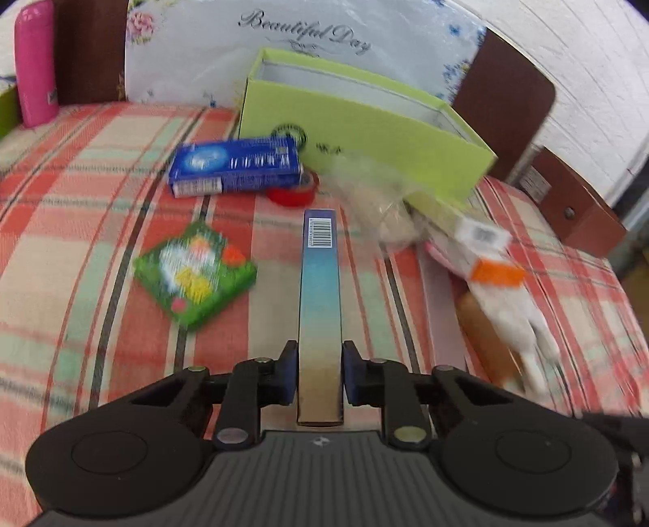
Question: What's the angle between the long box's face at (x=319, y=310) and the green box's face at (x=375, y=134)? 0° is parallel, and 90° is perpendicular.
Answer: 86 degrees

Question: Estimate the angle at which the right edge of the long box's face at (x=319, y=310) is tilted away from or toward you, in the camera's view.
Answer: 2 degrees away

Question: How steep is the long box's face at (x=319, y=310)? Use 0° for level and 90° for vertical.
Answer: 15 degrees

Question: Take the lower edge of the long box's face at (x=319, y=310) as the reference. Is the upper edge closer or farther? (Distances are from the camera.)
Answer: farther

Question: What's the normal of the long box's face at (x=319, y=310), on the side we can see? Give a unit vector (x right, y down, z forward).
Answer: x=0.05, y=-0.65, z=-0.76

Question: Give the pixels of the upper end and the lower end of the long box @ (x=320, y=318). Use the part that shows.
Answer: (x=320, y=209) and (x=320, y=425)

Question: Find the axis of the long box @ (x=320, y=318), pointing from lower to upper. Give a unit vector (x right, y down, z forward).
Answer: x=-0.01, y=-0.77, z=0.64

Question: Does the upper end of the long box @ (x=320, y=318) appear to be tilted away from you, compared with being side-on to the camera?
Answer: yes

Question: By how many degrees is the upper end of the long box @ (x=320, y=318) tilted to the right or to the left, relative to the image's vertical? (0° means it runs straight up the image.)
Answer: 0 degrees

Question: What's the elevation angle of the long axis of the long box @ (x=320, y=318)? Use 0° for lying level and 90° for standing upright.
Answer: 1 degree

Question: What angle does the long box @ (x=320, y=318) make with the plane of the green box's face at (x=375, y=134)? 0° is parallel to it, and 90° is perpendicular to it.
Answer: 85 degrees

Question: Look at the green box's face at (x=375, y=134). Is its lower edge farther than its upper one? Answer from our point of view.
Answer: yes

